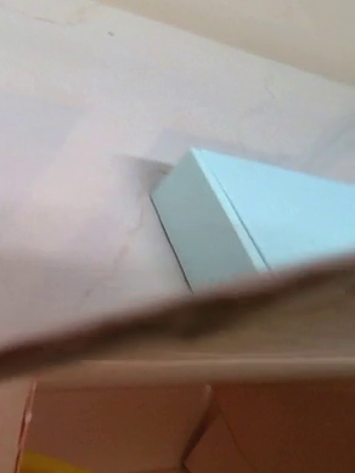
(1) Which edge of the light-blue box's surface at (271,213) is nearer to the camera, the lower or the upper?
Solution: lower
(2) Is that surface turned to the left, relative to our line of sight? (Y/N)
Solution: N
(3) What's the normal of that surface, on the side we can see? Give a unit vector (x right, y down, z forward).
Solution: [0.59, -0.62, -0.52]
